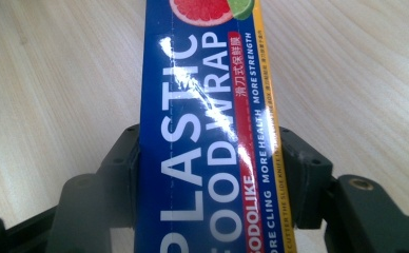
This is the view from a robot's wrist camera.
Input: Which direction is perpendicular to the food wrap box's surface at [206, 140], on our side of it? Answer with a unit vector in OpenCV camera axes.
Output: x=0.01, y=-0.28, z=-0.96
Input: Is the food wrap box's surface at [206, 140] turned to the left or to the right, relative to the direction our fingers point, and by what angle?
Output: left by 5 deg
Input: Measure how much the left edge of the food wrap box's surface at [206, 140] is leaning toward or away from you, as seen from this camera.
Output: toward by 1 deg
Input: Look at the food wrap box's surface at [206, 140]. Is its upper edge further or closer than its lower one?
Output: further
